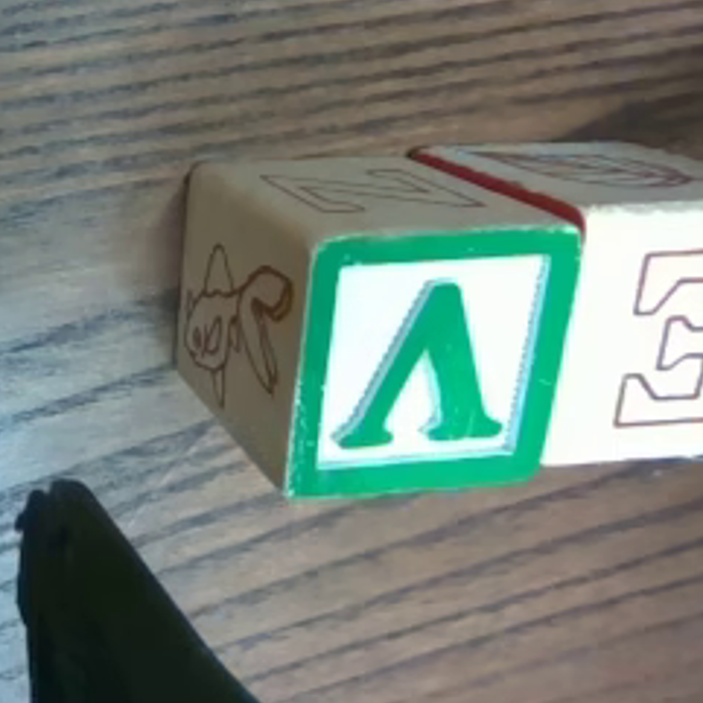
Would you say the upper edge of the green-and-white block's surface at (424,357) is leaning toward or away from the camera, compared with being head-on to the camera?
toward
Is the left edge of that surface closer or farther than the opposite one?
closer
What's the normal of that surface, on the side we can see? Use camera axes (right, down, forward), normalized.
(0.48, 0.38, -0.79)
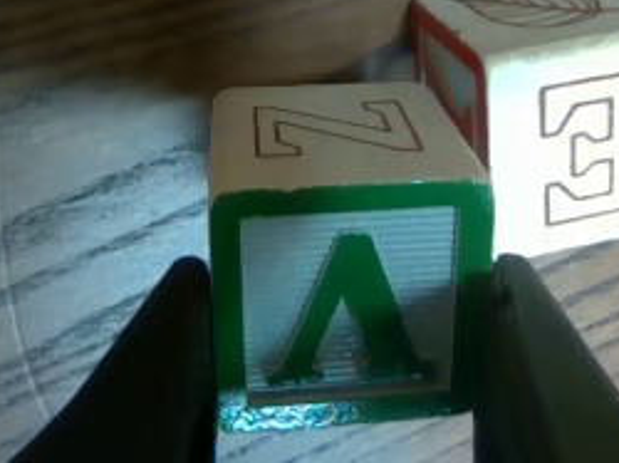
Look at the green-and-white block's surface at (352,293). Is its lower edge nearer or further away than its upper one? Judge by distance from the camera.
further away
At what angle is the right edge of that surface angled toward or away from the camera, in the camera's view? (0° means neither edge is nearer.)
away by 7°
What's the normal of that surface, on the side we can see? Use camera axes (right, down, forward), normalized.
(0.06, 0.39, -0.92)
